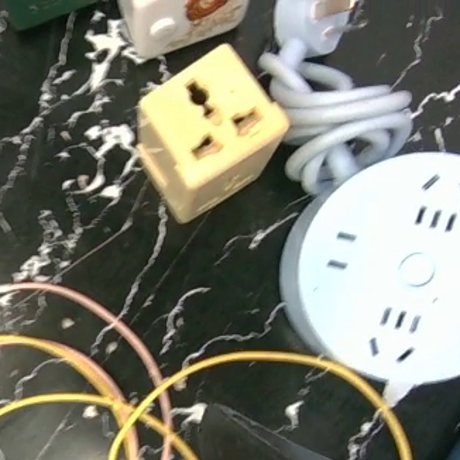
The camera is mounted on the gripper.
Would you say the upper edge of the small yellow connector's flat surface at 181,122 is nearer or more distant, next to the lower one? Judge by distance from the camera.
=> More distant
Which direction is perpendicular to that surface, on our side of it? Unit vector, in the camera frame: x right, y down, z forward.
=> (0.12, -0.15, -0.98)
